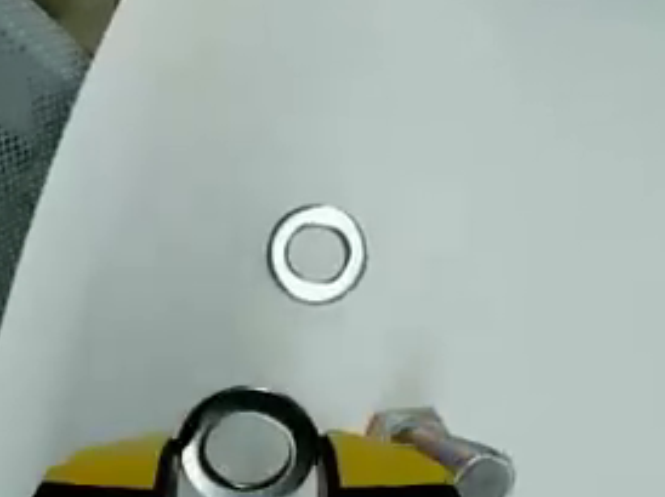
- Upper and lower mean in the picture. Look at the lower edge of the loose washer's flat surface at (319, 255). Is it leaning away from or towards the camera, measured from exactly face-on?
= Towards.
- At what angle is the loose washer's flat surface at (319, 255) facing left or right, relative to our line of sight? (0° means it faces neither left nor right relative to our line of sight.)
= Right by 8 deg.
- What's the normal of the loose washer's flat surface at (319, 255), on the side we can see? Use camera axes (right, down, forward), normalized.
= x=0.17, y=-0.21, z=-0.96
